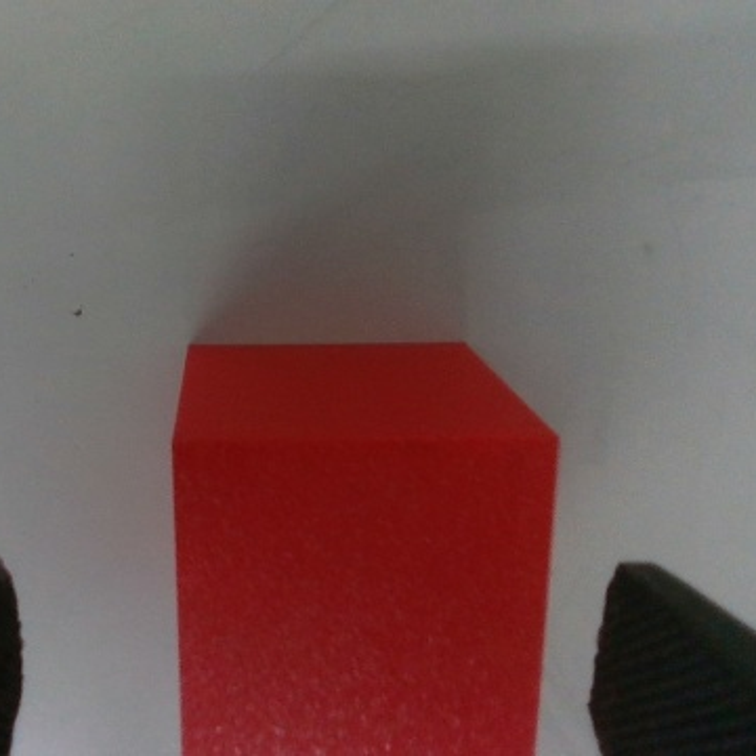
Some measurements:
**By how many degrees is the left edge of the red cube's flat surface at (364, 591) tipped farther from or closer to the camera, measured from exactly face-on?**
closer to the camera by 7 degrees

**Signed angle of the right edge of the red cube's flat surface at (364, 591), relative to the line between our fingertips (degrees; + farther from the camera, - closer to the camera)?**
1

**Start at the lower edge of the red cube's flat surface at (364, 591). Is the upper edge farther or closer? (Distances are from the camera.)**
closer

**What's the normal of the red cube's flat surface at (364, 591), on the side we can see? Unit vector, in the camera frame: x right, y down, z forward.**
[0.13, 0.25, -0.96]

